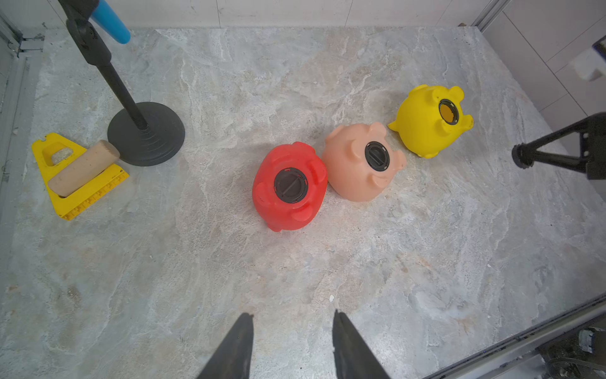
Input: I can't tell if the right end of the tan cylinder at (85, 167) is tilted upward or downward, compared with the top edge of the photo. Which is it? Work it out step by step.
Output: Ends: right (112, 145); left (54, 192)
Result: Up
